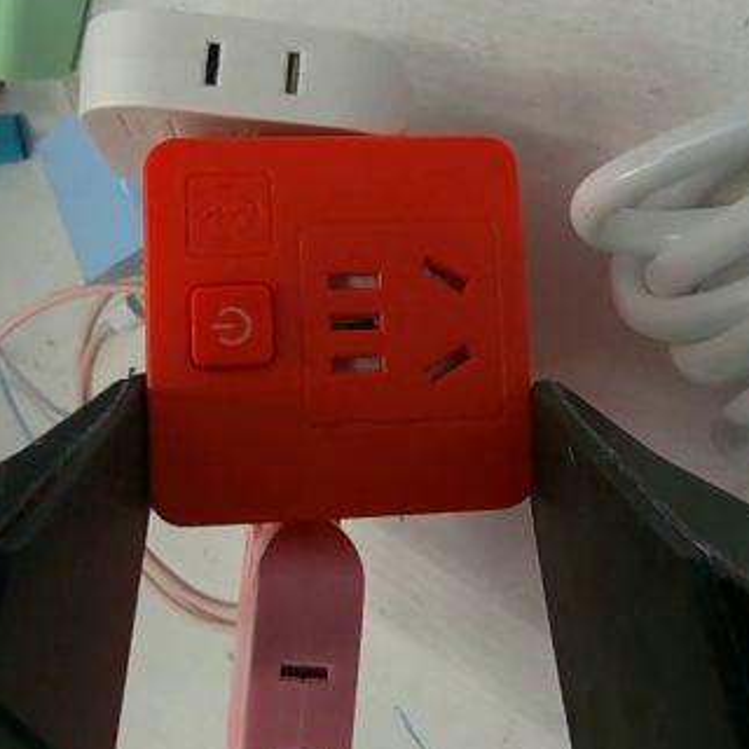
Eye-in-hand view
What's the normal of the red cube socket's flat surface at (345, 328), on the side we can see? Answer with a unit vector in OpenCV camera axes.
[0.08, 0.01, -1.00]
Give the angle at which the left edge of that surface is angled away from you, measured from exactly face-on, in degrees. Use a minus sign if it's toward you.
-3
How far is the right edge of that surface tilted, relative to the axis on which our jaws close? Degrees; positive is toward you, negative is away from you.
-3
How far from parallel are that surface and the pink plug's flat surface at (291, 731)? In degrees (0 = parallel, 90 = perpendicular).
8 degrees
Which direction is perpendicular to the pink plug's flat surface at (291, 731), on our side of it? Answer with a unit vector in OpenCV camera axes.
[0.09, 0.15, -0.98]
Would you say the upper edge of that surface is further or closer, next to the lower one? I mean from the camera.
Closer
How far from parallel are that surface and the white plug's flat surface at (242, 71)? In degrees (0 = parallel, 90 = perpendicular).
11 degrees
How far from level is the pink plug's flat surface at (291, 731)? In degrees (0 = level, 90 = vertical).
46 degrees
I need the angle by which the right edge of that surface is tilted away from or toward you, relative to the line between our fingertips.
4 degrees away
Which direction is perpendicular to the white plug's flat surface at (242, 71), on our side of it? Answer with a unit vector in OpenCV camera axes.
[0.08, -0.04, -1.00]
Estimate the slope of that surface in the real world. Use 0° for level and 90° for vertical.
49 degrees
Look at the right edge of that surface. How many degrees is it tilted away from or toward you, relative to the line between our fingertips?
4 degrees away
